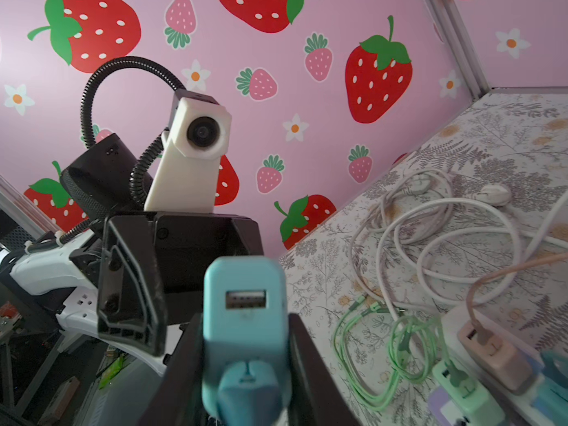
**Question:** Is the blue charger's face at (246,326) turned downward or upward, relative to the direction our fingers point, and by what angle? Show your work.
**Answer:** Normal (right, down, forward): x=0.11, y=-0.16, z=-0.98
Fingers: x=-0.12, y=-0.56, z=0.82
Result: 43° up

